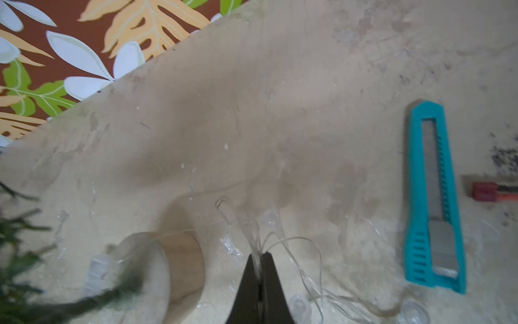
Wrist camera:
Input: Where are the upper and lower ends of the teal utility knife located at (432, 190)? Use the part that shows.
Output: (424, 101) and (440, 290)
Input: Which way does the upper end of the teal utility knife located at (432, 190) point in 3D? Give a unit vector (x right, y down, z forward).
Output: (0.18, -0.94, 0.28)
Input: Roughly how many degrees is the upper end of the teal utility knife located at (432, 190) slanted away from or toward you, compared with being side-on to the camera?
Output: Away from me by 14 degrees.
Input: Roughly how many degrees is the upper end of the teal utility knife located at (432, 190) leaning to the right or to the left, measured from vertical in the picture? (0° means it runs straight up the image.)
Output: To the left by 5 degrees.
